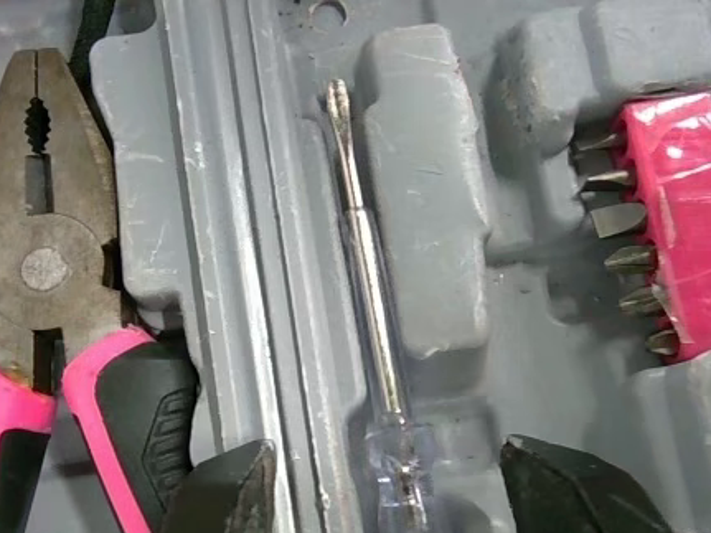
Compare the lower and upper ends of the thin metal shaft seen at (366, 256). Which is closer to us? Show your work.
Ends: upper (332, 80); lower (396, 418)
Axis, lower to upper (right, down, forward): (-0.18, -0.93, 0.31)
Result: The lower end.
